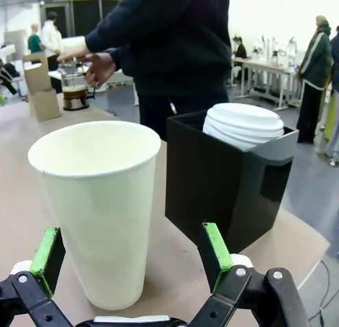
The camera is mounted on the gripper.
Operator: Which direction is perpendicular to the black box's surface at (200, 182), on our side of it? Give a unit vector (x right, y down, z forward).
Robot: [-0.80, 0.27, -0.53]
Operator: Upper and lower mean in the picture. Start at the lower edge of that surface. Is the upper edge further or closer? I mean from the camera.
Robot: closer
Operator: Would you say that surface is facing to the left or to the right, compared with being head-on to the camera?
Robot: to the left
